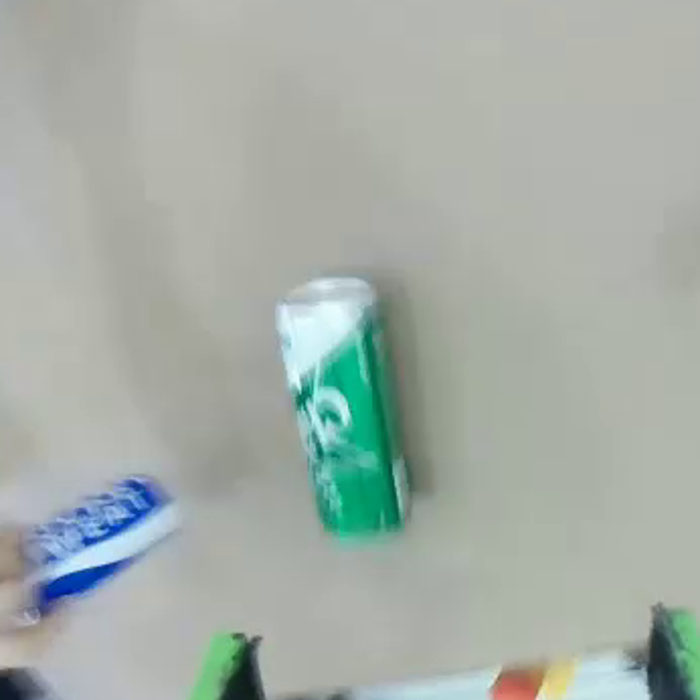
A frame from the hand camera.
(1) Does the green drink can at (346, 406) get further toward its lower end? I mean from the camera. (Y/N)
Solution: Y
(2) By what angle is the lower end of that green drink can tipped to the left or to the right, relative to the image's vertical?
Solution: to the right by 10 degrees
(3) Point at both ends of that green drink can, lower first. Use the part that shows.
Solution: (369, 534) and (325, 278)
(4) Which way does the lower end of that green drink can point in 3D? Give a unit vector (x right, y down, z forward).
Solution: (0.15, 0.93, 0.34)
